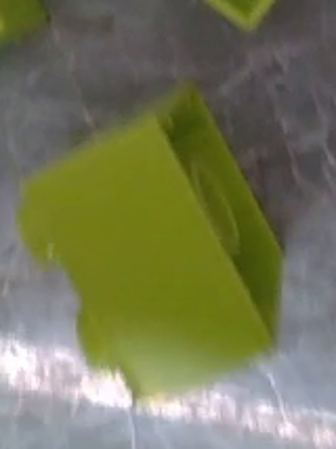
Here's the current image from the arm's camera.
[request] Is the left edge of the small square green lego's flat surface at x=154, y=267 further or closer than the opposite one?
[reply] Further
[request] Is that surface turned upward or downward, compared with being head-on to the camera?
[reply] Downward
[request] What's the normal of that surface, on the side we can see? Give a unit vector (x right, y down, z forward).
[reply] [-0.16, 0.32, -0.93]
